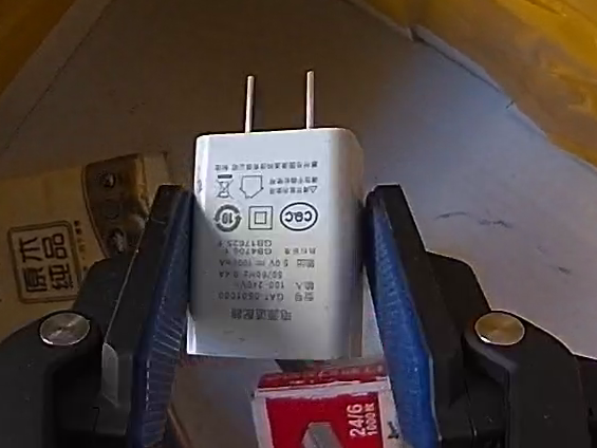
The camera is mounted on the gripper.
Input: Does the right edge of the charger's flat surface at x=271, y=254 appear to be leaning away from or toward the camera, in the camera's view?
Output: Toward
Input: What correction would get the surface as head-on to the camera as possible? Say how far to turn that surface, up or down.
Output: Turn it down by 3 degrees
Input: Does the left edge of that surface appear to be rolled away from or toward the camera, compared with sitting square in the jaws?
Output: Away
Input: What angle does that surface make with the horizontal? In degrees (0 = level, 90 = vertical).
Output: 12 degrees
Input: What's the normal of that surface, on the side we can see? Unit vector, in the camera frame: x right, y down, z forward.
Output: (-0.24, -0.09, -0.97)
